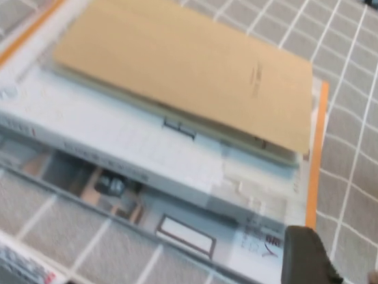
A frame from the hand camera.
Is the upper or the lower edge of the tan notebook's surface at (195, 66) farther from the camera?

Upper.

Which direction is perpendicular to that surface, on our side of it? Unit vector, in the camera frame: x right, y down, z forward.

[0.25, -0.64, -0.73]

